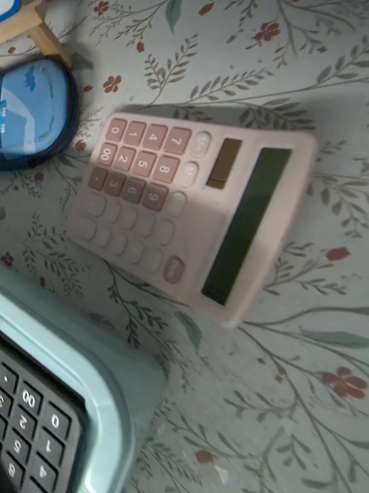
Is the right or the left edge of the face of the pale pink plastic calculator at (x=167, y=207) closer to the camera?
the right edge
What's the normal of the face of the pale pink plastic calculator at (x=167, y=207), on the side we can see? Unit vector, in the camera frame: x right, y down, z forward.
(-0.38, -0.08, -0.92)
